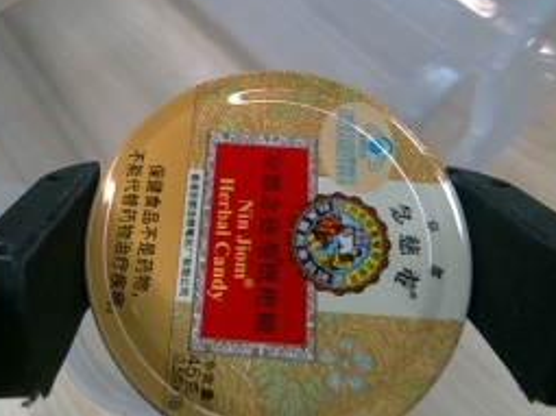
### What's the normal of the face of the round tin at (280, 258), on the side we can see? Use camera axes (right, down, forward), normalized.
x=0.10, y=-0.21, z=-0.97

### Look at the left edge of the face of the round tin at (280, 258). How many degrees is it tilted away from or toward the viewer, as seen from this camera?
Toward by 6°.

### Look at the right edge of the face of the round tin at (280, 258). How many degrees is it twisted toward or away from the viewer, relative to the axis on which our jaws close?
Toward by 1°.

